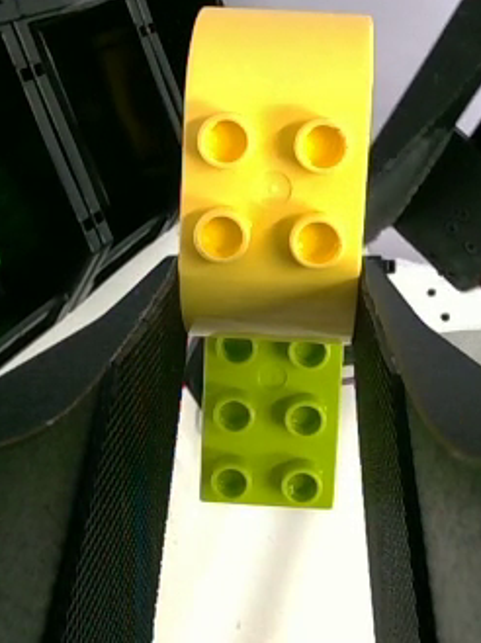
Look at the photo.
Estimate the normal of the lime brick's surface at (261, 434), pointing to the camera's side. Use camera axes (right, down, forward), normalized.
x=-0.01, y=0.34, z=-0.94
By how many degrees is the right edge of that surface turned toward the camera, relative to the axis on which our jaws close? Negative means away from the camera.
-4
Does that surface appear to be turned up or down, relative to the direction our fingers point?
Up
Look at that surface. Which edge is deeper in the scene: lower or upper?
Lower
